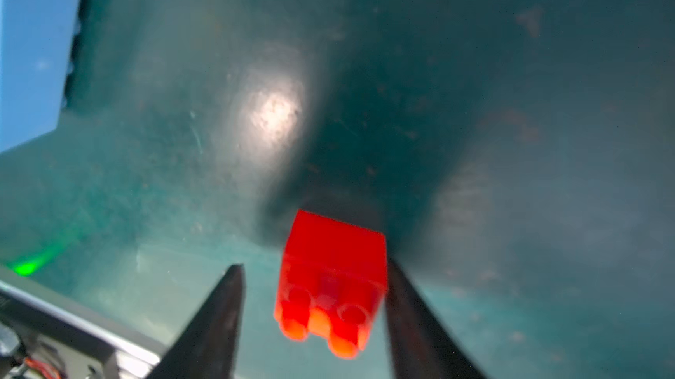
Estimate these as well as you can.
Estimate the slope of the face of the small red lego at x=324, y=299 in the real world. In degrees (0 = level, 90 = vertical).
12°
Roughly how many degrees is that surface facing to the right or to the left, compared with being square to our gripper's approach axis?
16° left
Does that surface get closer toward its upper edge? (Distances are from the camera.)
yes
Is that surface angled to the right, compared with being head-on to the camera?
no
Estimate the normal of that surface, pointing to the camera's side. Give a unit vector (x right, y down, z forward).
x=-0.14, y=0.41, z=-0.90
